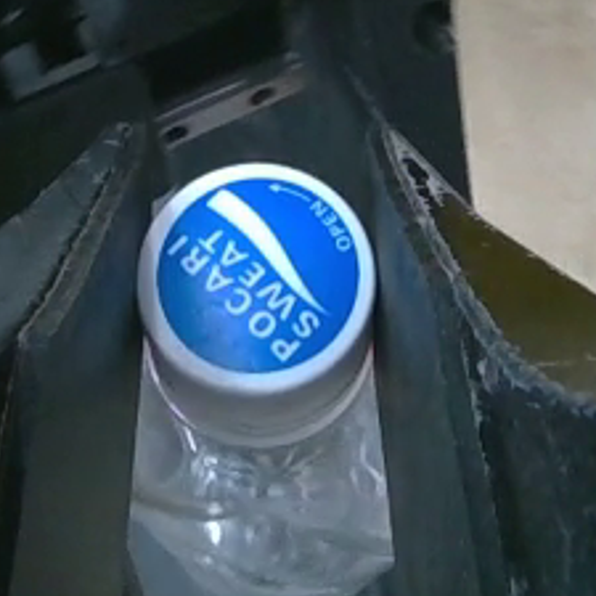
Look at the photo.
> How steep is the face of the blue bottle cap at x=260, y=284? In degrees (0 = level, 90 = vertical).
38 degrees
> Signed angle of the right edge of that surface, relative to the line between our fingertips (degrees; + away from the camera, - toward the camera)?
-1
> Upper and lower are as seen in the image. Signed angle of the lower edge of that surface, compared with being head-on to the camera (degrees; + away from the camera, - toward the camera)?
-17
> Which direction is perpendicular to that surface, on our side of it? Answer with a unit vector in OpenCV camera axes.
x=0.01, y=-0.28, z=-0.96
